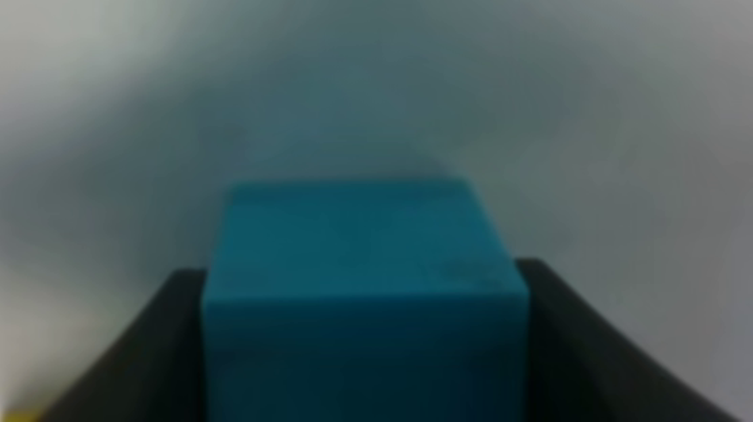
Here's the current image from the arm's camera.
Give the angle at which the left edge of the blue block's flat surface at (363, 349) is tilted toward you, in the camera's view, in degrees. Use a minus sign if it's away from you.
6
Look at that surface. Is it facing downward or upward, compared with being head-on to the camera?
Downward.
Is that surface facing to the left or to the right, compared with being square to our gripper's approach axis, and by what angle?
1 deg to the right.
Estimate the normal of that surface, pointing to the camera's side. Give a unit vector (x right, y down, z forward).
(0.11, 0.33, -0.94)
